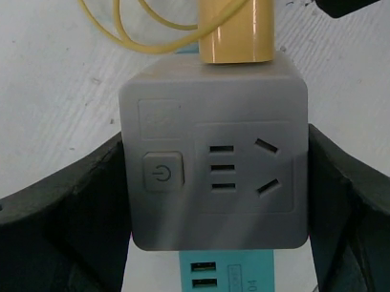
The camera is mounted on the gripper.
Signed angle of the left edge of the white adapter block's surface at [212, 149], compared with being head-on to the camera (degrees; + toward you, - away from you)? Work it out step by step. Normal (right, down, forward): (-0.11, 0.31, -0.95)
Result: -4
